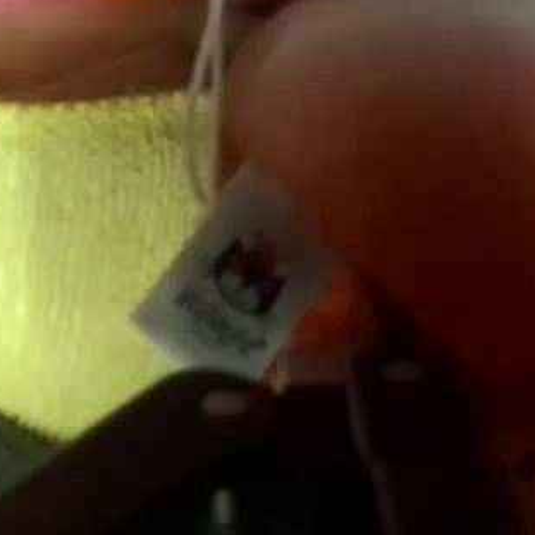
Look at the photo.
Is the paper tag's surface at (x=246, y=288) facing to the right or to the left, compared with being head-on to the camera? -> to the left
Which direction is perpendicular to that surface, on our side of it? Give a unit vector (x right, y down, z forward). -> x=-0.21, y=-0.23, z=-0.95
